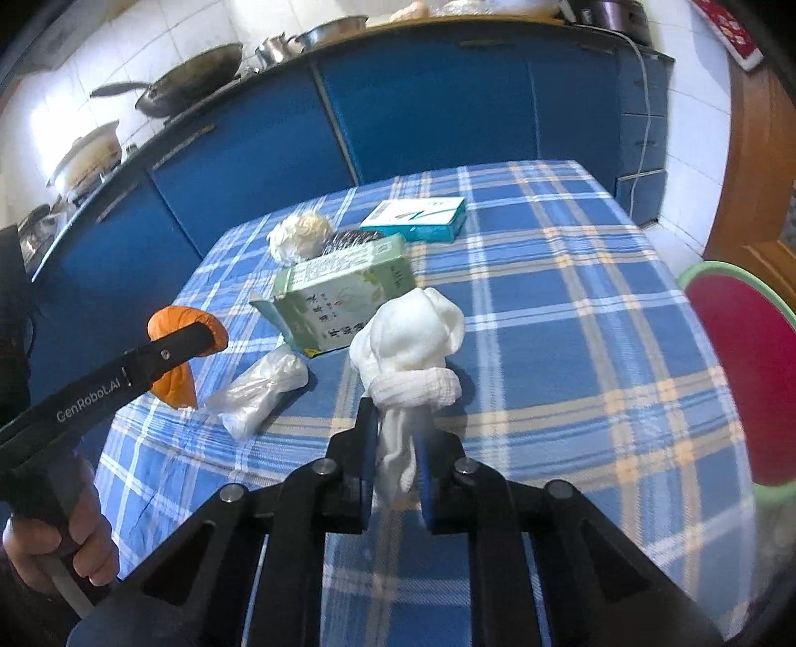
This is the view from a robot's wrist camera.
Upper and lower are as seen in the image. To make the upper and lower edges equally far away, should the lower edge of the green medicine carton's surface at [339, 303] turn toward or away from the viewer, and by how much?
Turn it toward the viewer by 39 degrees
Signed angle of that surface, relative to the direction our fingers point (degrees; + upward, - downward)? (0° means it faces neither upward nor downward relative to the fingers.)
-29
